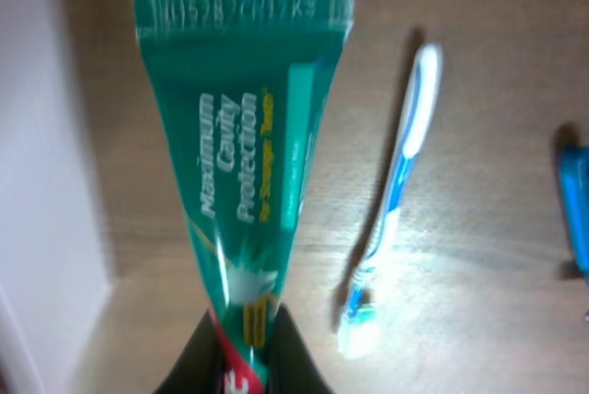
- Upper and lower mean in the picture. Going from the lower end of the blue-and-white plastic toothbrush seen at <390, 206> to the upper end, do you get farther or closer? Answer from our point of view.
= Closer.
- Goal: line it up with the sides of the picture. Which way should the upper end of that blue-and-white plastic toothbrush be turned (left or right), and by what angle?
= Turn it 17° left.
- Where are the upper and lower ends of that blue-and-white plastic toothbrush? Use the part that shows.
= <437, 44> and <345, 356>
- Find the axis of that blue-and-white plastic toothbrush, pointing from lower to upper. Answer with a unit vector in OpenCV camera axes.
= [0.12, -0.86, -0.49]
